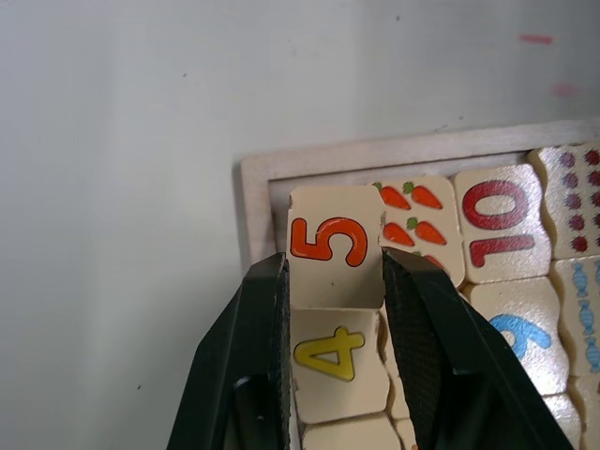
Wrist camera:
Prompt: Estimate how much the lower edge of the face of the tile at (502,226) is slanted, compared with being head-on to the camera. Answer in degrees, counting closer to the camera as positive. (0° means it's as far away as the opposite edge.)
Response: 4

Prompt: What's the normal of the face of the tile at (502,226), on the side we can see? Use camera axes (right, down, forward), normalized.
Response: [0.03, -0.07, -1.00]

